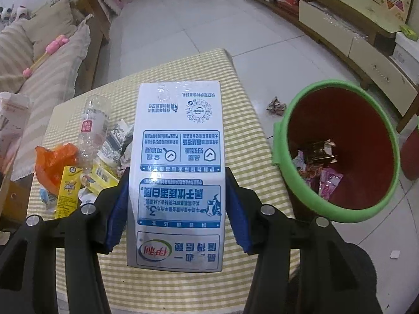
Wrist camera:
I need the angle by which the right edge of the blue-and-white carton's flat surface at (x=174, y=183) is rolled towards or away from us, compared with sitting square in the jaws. 6° towards us
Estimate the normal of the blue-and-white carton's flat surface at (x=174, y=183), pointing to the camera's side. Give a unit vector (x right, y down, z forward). (0.05, -0.21, -0.98)
